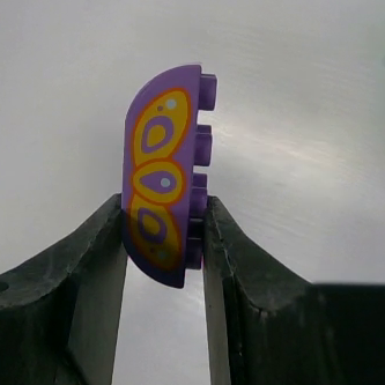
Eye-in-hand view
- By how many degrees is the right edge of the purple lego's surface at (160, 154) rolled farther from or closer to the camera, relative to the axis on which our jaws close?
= closer by 17 deg
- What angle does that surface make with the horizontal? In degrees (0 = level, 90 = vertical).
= 16 deg
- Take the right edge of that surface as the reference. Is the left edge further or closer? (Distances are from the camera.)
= further
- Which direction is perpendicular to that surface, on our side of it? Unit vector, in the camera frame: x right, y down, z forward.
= x=-0.28, y=0.16, z=-0.95
